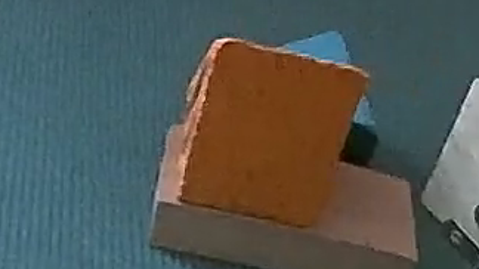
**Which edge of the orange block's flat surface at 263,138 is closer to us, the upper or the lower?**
upper

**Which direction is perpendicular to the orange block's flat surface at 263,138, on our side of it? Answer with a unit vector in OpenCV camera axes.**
x=-0.03, y=0.55, z=-0.84

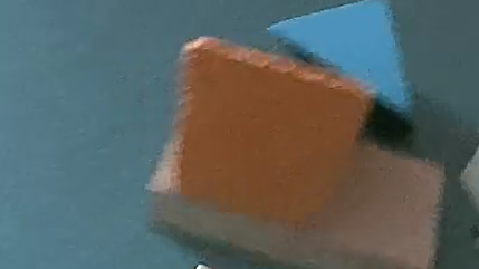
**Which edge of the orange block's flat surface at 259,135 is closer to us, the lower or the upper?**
upper

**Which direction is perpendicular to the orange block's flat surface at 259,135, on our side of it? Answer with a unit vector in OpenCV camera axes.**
x=-0.20, y=0.63, z=-0.75

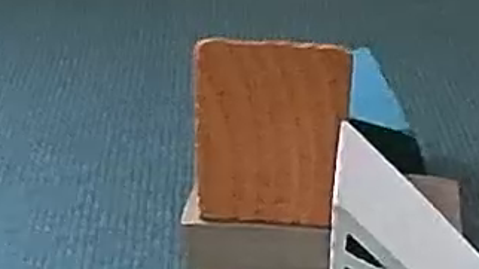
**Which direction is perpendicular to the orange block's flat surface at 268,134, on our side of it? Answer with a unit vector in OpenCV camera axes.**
x=-0.07, y=0.56, z=-0.83

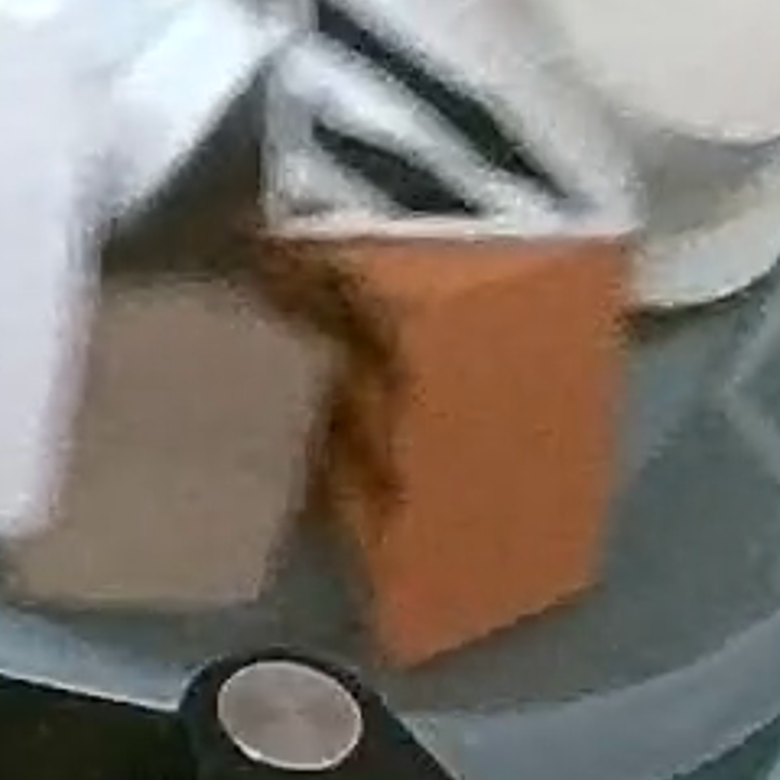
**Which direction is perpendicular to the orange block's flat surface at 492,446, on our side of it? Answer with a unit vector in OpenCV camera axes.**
x=0.49, y=0.24, z=-0.83

